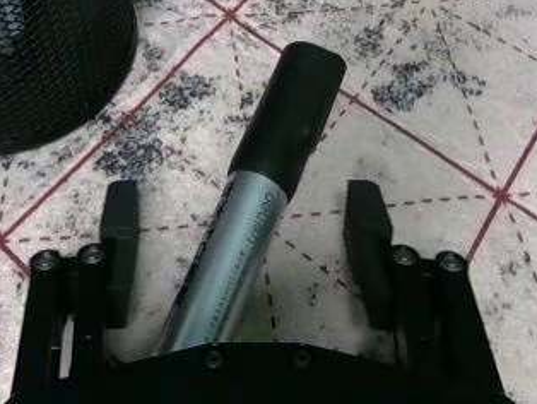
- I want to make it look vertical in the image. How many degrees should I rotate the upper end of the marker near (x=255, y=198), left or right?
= turn it left by 23 deg
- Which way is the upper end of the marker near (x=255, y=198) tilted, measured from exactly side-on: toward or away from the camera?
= away
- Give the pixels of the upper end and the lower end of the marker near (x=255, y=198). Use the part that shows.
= (x=318, y=47) and (x=184, y=366)
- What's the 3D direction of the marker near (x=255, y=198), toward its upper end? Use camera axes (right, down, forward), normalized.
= x=0.38, y=-0.87, z=0.32
